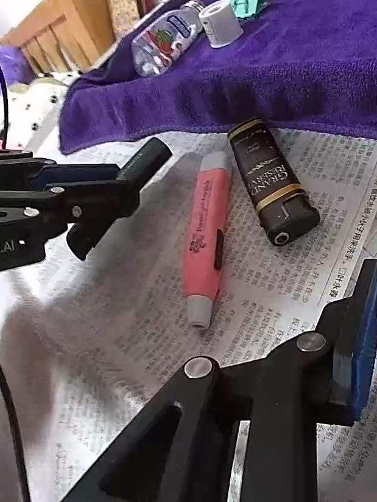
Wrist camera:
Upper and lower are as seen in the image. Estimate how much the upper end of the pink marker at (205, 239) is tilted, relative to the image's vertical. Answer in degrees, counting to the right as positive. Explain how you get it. Ends: upper (220, 149); lower (198, 329)
Result: 7
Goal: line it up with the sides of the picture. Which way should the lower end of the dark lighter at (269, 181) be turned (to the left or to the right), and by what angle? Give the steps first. Ends: lower (300, 237); upper (241, 124)
Result: Turn it 28 degrees to the left
